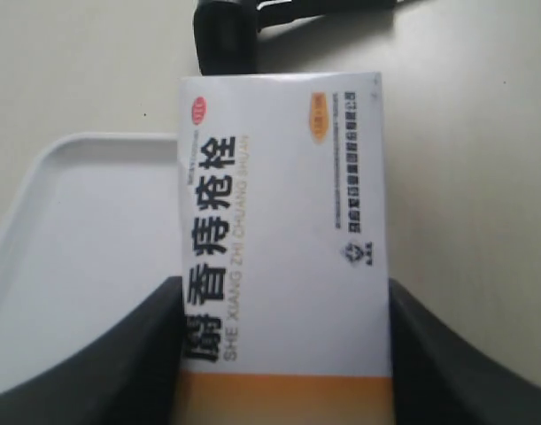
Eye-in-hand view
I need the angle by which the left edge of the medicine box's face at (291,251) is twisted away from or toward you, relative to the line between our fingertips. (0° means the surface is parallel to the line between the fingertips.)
Away by 6 deg

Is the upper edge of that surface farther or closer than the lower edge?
Farther

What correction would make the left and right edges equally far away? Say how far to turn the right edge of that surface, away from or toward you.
Turn it away from me by 5 deg

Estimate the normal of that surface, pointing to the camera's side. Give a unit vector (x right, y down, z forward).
x=-0.13, y=-0.24, z=-0.96

